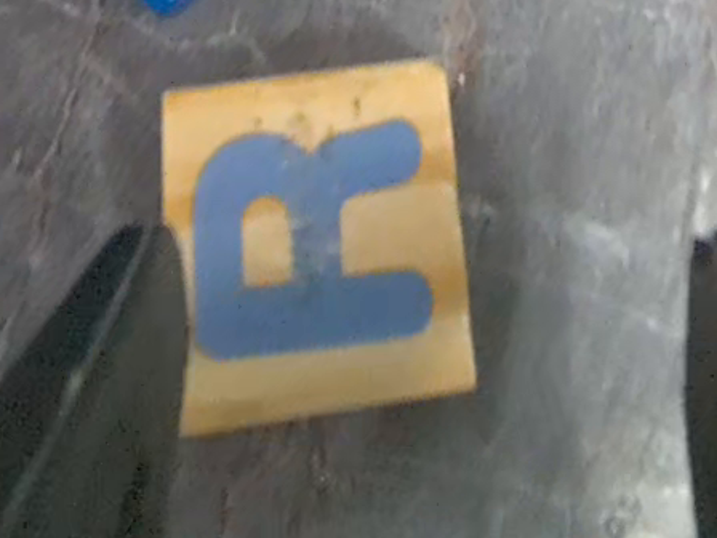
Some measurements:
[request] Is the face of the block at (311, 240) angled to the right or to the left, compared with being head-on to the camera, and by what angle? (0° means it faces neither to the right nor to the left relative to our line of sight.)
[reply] 1 deg right.
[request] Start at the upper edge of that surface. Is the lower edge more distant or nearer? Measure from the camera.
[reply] More distant.
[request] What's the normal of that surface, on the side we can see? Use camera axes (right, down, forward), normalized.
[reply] (0.06, 0.18, -0.98)
